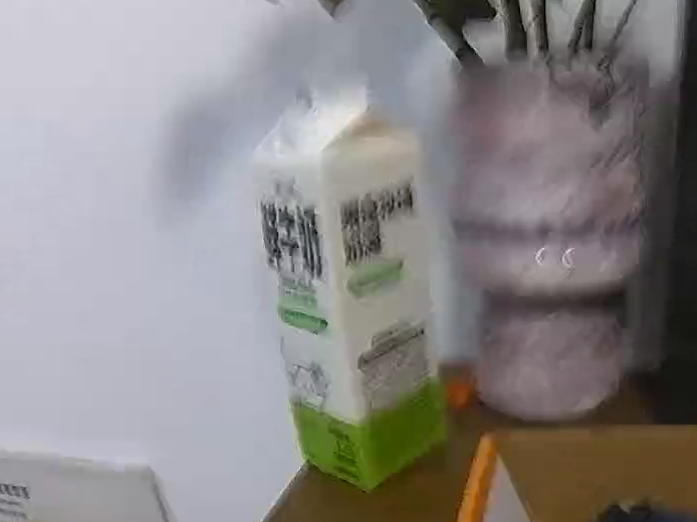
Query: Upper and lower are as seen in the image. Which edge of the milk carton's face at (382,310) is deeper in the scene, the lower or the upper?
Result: lower
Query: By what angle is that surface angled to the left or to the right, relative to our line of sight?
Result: right by 41°
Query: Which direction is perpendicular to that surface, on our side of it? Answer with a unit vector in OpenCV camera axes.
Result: [0.61, 0.15, -0.78]
